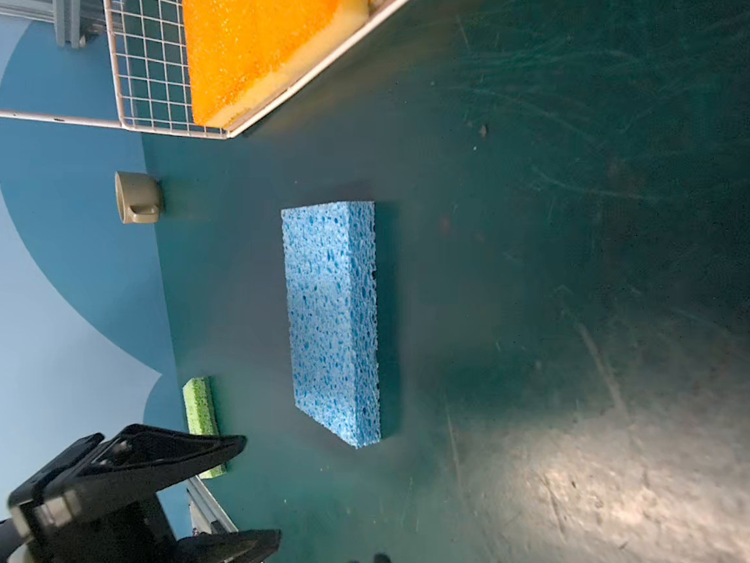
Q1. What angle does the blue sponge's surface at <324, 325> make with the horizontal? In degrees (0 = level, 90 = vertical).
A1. 2 deg.

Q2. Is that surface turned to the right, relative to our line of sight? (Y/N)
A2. N

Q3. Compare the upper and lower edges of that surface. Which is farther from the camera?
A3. Lower.

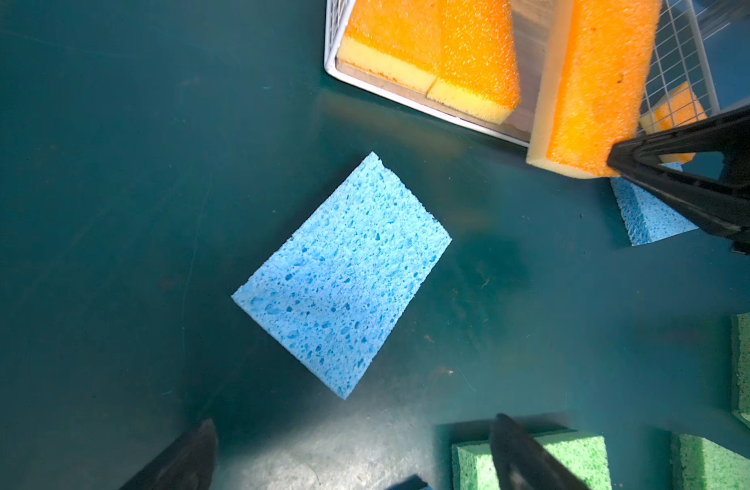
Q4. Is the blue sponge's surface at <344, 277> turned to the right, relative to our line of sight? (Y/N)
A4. Y

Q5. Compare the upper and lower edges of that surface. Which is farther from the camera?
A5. Upper.

